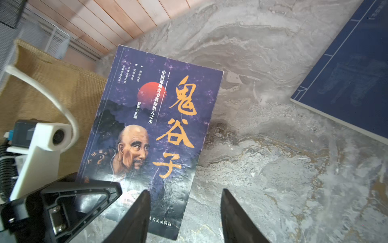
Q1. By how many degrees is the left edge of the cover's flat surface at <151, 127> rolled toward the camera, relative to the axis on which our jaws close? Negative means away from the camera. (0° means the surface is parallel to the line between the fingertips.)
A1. -5

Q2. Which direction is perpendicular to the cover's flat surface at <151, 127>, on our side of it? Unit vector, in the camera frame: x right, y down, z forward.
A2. (-0.04, -0.10, -0.99)

